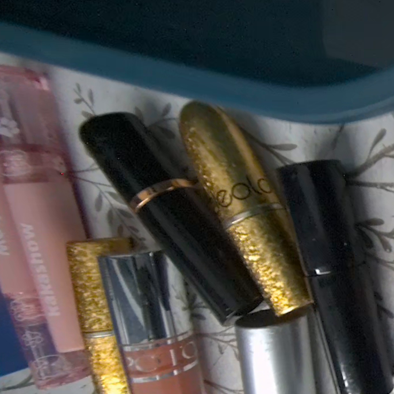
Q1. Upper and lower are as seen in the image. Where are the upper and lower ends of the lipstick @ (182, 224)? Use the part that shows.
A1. (101, 114) and (247, 313)

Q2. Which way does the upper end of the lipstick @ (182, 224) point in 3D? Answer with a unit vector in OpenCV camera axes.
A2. (-0.45, -0.78, 0.43)

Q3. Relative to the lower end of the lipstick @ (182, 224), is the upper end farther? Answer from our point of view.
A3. yes

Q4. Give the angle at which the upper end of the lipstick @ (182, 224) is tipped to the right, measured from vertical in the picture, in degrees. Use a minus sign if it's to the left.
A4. -36

